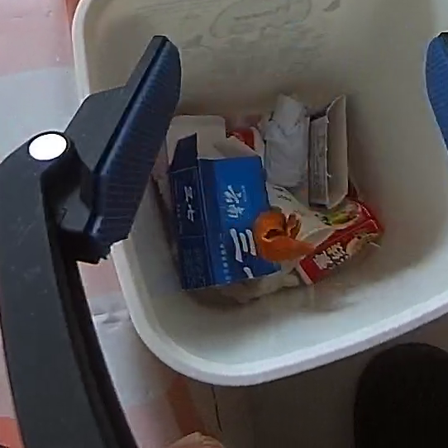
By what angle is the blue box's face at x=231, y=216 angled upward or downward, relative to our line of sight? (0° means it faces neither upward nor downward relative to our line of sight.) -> Up by 6°.
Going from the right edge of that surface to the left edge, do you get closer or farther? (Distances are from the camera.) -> Closer.
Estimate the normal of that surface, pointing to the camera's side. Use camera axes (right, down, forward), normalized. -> (0.16, -0.08, -0.98)
